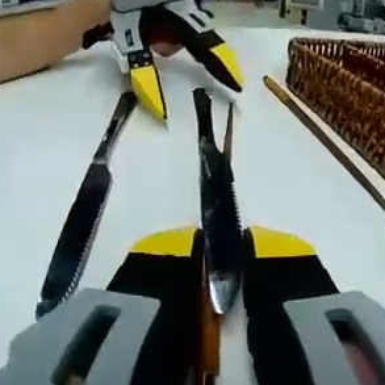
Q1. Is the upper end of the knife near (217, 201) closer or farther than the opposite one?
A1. farther

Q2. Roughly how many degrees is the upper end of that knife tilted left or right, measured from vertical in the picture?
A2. 8° left

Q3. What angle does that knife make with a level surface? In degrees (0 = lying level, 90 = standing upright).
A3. 1°

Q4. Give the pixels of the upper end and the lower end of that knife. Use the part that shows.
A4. (201, 88) and (234, 312)

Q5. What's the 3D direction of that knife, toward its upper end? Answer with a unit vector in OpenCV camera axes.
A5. x=-0.03, y=-0.69, z=0.72

